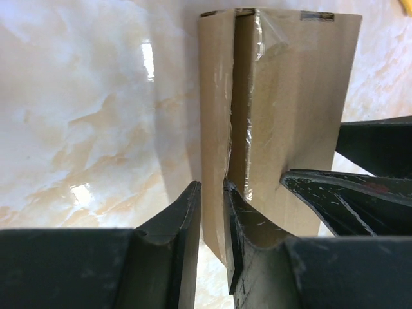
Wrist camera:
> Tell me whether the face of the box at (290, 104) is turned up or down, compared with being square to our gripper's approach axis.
Up
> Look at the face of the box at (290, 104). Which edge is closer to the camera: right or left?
The left edge
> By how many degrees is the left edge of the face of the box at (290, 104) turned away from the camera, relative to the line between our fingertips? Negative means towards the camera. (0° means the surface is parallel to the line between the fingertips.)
-33
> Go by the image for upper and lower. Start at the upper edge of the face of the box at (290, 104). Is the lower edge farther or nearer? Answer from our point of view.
Farther
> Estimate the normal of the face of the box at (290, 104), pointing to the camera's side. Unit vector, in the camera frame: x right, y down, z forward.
[0.52, 0.36, -0.78]
